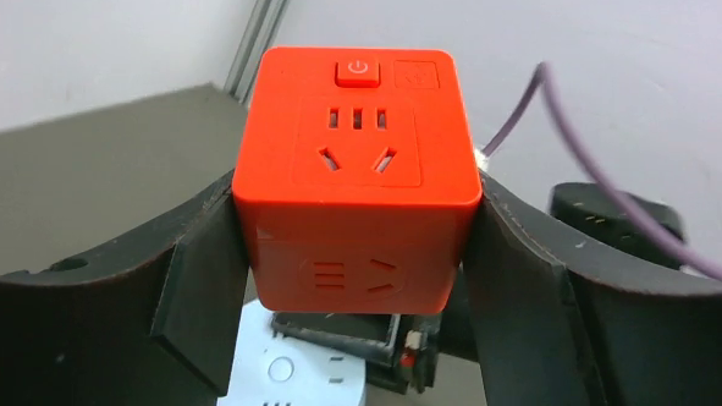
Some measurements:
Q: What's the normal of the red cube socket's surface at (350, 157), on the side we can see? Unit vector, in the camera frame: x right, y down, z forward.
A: (0.00, -0.48, -0.87)
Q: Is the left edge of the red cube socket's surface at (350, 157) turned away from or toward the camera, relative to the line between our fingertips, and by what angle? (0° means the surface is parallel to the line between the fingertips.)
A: 0°.
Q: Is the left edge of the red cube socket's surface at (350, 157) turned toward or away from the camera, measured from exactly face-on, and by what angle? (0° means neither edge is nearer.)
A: 1° away.
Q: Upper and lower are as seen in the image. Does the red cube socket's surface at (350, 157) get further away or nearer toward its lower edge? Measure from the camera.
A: Nearer.
